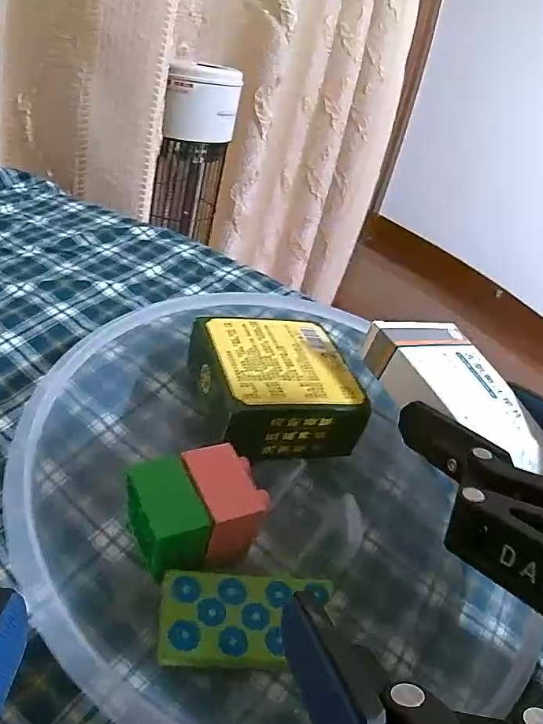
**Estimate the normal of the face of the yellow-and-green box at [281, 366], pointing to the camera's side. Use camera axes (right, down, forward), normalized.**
(0.32, -0.74, -0.59)

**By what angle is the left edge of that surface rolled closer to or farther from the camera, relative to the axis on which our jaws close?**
7° closer to the camera.

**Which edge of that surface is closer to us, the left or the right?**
The left edge.

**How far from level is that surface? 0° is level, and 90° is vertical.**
3°.

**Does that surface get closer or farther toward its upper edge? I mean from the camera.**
Farther.

